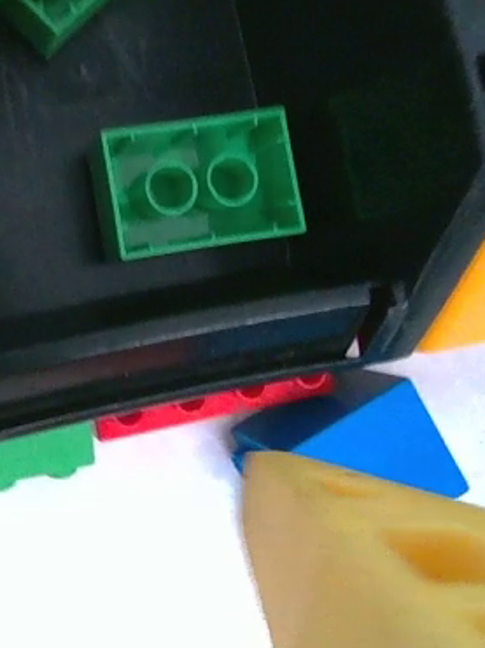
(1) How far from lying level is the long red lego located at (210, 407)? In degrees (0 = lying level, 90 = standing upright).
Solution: 1°
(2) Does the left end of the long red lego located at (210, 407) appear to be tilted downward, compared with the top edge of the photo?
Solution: yes
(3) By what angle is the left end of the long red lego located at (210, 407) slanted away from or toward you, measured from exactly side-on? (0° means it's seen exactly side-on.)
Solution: 19° toward me
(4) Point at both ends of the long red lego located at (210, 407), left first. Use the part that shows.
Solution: (95, 431) and (333, 381)
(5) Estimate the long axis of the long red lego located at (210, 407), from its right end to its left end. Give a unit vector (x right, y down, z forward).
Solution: [-0.90, 0.20, -0.39]
